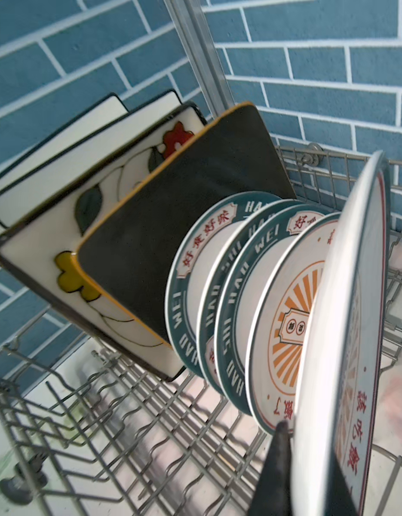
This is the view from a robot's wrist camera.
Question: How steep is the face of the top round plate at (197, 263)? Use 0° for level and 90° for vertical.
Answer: 68°

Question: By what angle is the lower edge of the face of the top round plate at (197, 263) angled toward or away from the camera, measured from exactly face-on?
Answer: 7° away

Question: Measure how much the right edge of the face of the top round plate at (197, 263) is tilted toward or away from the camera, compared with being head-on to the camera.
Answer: 19° away

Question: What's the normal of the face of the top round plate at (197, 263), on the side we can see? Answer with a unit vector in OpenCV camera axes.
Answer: [0.33, 0.10, -0.94]

